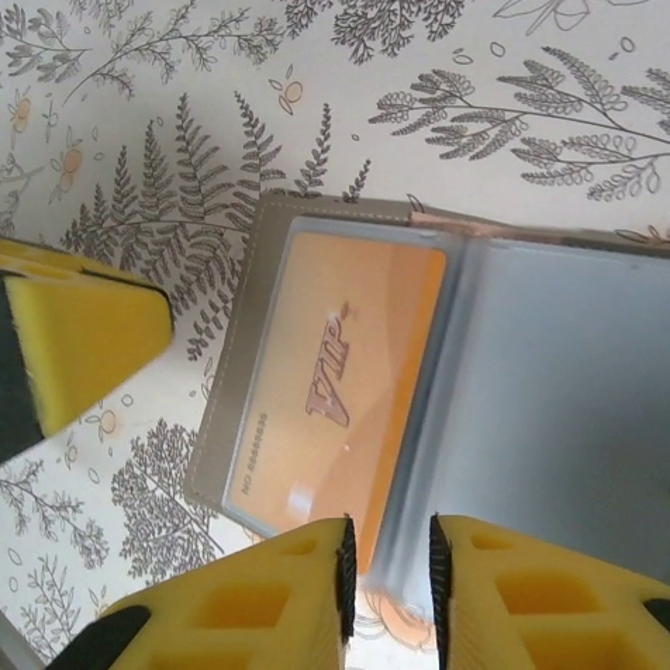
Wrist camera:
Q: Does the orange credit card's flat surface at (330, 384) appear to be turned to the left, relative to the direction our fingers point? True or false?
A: True.
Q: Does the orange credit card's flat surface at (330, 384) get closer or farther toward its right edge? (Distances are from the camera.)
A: Closer.
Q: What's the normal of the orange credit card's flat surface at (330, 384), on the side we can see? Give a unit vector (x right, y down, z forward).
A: x=-0.58, y=-0.14, z=-0.80
